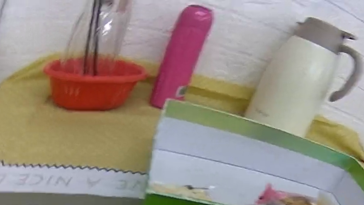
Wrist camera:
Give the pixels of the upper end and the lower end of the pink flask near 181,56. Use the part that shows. 202,6 and 163,108
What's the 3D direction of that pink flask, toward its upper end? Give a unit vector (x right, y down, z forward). x=0.27, y=-0.94, z=-0.21
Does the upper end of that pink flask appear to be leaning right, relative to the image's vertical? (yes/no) Yes
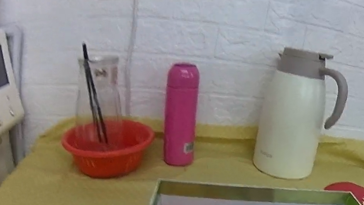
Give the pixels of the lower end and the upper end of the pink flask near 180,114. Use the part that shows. 178,165 and 184,62
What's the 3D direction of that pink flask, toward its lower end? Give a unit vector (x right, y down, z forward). x=-0.05, y=0.98, z=0.21
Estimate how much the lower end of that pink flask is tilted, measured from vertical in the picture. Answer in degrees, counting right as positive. -3
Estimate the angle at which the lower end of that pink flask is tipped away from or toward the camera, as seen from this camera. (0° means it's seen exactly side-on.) Away by 15 degrees
